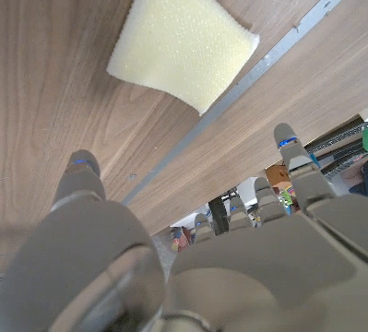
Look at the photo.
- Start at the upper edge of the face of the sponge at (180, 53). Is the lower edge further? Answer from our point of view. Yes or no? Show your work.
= Normal (right, down, forward): x=0.31, y=0.82, z=-0.48
Result: yes
